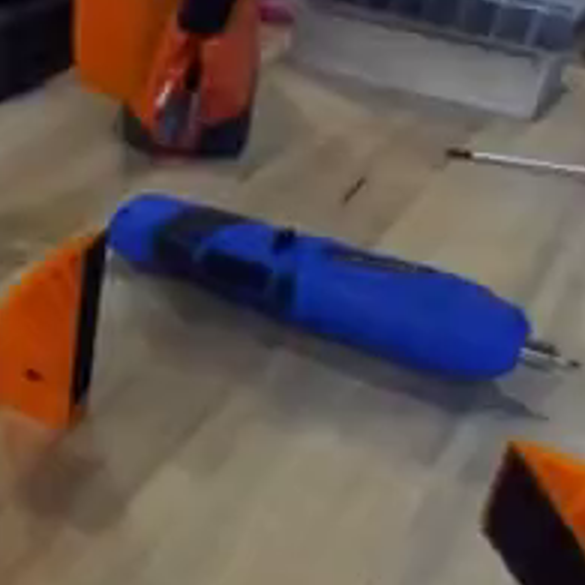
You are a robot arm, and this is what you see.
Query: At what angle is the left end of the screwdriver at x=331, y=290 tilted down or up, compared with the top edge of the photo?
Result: up by 19°
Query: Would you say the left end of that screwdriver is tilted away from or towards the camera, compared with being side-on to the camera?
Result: away
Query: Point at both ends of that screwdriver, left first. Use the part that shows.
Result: x=112, y=215 and x=573, y=372
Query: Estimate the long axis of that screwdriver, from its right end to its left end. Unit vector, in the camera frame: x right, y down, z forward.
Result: x=-0.90, y=-0.34, z=0.27
